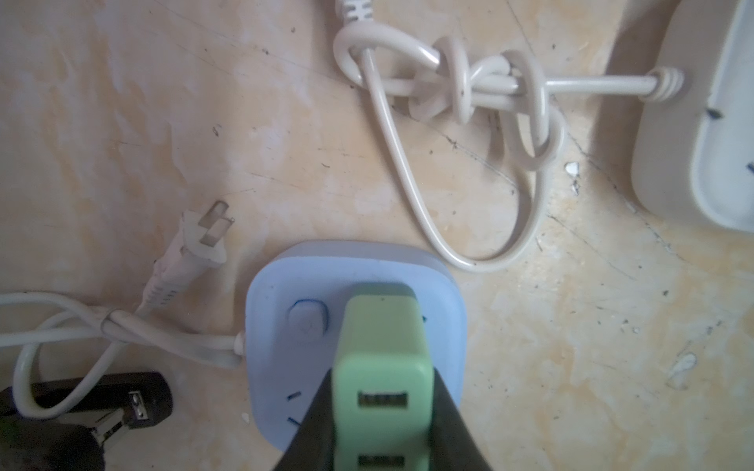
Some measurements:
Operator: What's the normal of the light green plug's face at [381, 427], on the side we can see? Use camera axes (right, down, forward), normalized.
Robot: x=-0.04, y=0.21, z=-0.98
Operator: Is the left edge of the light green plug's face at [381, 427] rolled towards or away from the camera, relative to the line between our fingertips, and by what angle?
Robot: 2° away from the camera.
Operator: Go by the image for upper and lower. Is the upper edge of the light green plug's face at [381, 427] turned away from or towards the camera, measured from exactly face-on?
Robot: Towards the camera.
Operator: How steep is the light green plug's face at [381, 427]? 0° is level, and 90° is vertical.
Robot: 2°.
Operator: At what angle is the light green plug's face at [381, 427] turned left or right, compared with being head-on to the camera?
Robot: 2° left.
